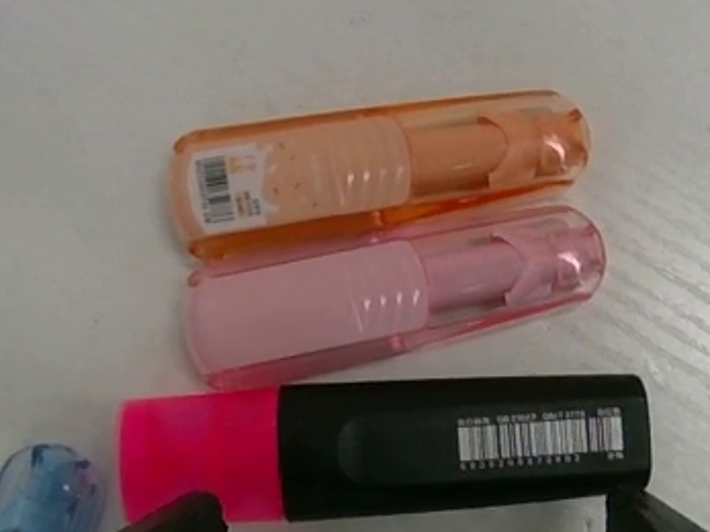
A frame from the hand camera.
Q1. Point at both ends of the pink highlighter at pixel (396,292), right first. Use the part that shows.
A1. (602,240) and (188,346)

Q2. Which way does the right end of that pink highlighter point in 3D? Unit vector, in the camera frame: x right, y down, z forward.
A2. x=0.97, y=-0.25, z=-0.04

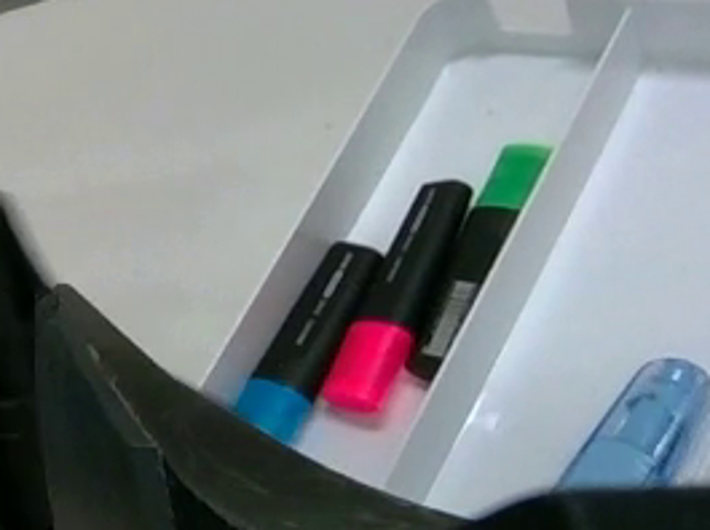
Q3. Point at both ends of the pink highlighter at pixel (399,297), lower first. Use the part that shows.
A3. (347,412) and (452,180)

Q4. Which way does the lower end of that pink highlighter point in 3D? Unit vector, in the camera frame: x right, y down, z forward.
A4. x=-0.37, y=0.81, z=-0.45

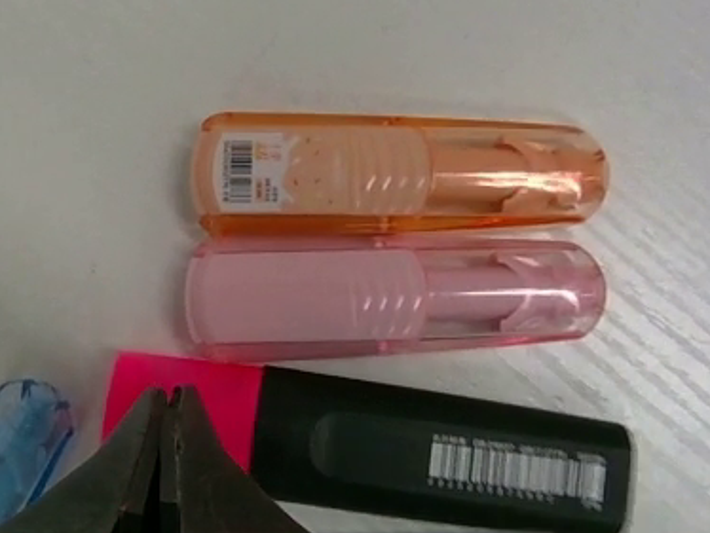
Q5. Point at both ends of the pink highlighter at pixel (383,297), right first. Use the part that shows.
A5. (604,287) and (186,306)

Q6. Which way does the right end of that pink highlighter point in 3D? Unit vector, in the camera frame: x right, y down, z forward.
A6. x=0.99, y=-0.04, z=0.14

